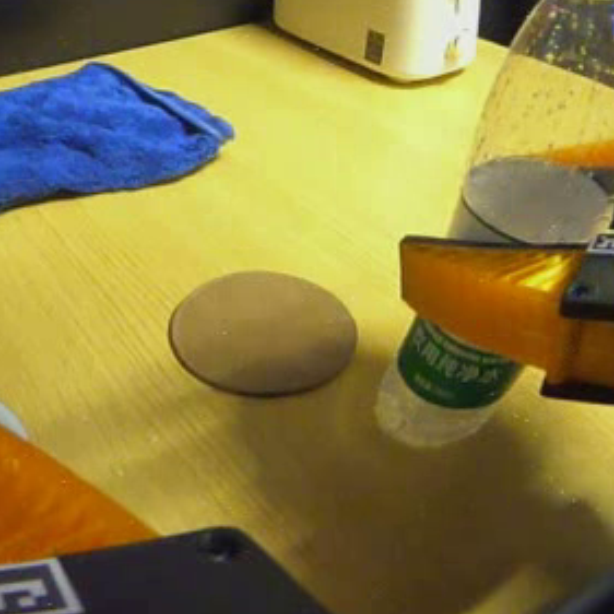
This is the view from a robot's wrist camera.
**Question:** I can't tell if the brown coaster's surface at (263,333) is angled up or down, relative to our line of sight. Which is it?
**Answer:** Up.

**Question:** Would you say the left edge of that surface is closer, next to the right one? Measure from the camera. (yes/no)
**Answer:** Yes.

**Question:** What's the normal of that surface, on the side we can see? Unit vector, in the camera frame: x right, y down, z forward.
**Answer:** [0.20, -0.74, -0.65]

